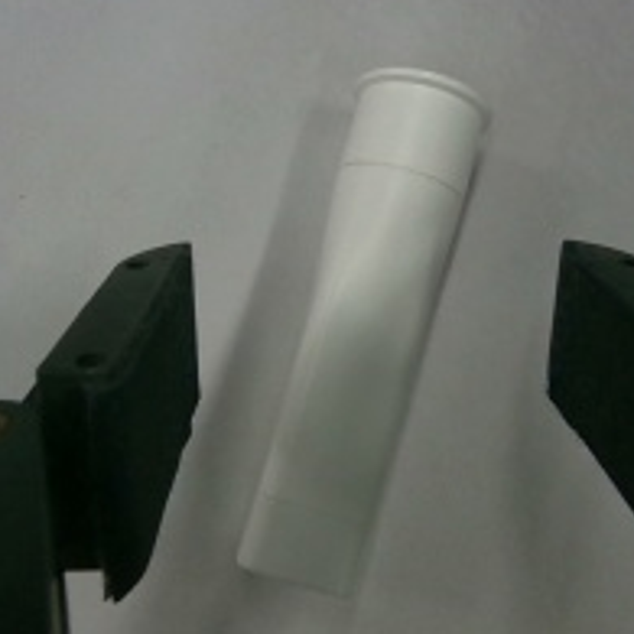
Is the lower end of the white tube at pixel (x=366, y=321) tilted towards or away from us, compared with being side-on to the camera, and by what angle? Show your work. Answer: Ends: lower (x=290, y=583); upper (x=437, y=74)
Axis, upper to lower (right, down, forward): (-0.29, 0.95, -0.10)
Result: 7° towards us
